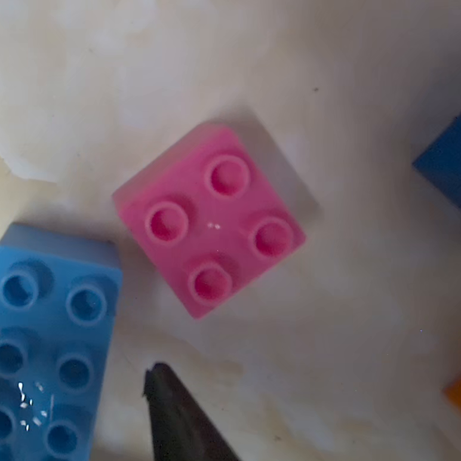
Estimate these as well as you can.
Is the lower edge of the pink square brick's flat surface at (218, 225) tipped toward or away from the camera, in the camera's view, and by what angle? Away from the camera by 16°.
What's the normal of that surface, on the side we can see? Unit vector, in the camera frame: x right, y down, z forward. (0.25, 0.27, -0.93)
